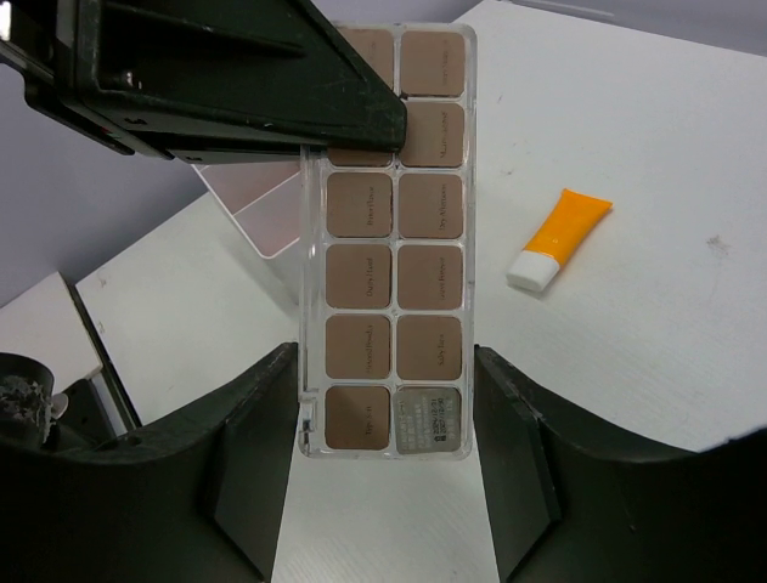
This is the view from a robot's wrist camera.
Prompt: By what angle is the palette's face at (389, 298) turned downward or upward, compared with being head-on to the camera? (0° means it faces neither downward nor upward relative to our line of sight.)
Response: down by 1°

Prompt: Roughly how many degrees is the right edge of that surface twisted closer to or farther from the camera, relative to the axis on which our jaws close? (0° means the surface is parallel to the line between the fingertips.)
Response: farther by 8°

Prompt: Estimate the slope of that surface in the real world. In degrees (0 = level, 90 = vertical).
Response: 42°

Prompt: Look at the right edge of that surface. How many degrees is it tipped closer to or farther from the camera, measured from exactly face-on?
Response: farther by 7°

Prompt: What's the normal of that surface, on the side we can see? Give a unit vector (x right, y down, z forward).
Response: x=0.11, y=0.00, z=-0.99

